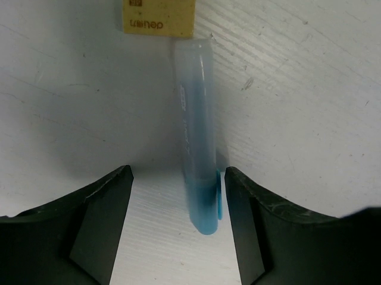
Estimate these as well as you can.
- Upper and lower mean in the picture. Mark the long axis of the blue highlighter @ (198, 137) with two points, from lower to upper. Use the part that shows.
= (205, 234) and (191, 39)
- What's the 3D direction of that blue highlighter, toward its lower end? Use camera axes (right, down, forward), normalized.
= [0.08, 0.95, 0.31]
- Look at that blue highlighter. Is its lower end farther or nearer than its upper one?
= Farther
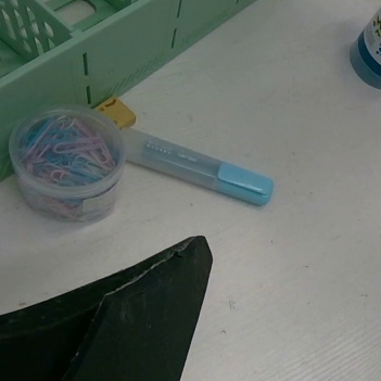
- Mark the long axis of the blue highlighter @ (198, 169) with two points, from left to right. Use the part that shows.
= (117, 140) and (271, 195)
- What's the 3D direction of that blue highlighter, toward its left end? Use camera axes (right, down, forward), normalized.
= [-0.94, -0.34, 0.05]
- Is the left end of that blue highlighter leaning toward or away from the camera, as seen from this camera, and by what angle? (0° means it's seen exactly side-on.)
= 3 degrees away
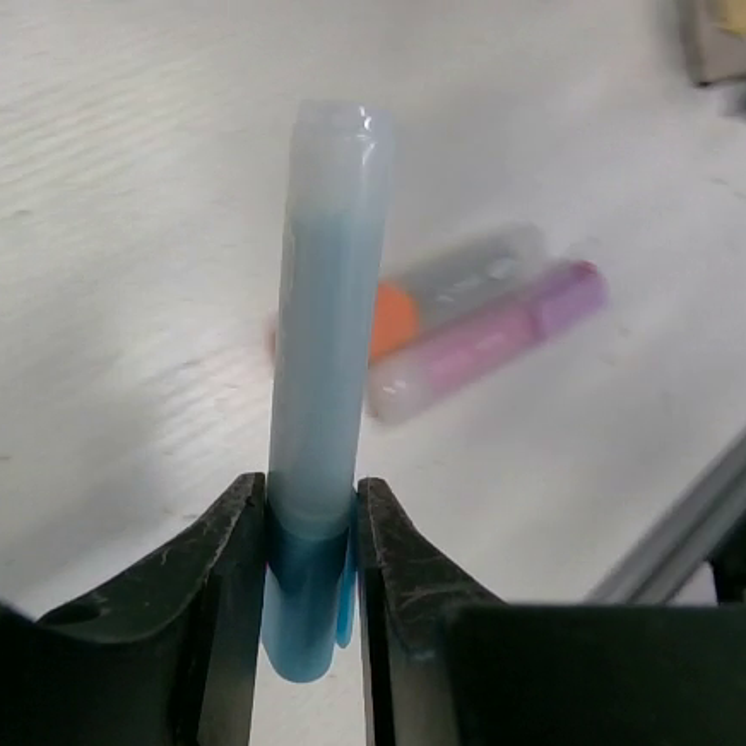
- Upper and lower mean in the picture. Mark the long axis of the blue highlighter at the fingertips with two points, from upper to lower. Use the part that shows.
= (341, 102) and (302, 682)
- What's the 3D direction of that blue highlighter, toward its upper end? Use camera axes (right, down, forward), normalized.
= [0.09, -0.95, -0.31]
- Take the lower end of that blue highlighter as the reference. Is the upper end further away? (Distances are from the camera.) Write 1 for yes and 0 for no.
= 0
